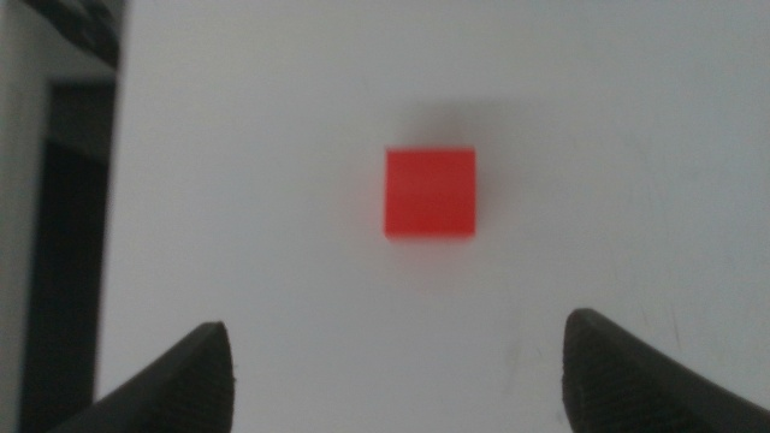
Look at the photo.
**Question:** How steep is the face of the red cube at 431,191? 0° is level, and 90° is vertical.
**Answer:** 1°

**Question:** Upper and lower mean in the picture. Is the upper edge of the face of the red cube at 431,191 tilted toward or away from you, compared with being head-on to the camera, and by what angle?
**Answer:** 10° away from me

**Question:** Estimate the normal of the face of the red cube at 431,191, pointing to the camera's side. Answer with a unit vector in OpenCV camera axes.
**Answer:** (-0.08, -0.13, -0.99)

